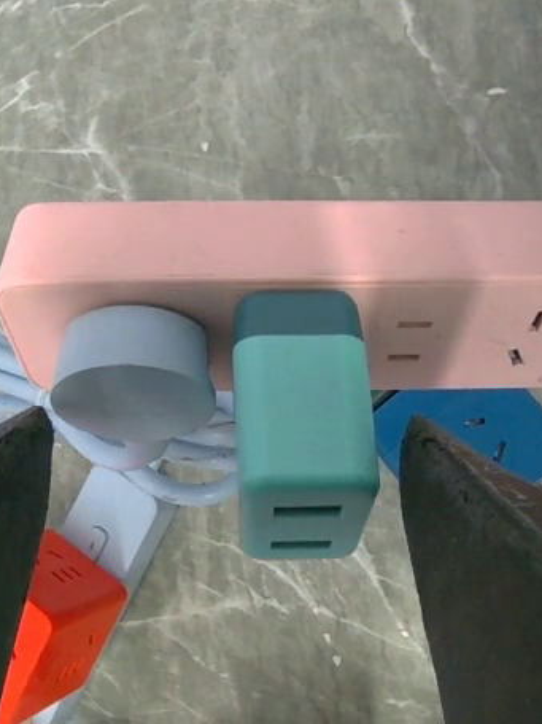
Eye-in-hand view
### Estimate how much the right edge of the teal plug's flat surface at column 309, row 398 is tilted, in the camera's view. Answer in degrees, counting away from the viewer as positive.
4

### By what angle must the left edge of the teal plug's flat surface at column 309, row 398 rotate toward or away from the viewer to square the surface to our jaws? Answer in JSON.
{"turn": "none", "degrees": 0}

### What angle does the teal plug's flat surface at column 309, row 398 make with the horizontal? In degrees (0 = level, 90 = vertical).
32°

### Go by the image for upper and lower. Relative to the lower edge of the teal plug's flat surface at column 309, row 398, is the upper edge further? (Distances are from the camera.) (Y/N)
Y

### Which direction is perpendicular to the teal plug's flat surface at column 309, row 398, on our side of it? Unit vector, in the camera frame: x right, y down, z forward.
[0.02, -0.50, -0.86]

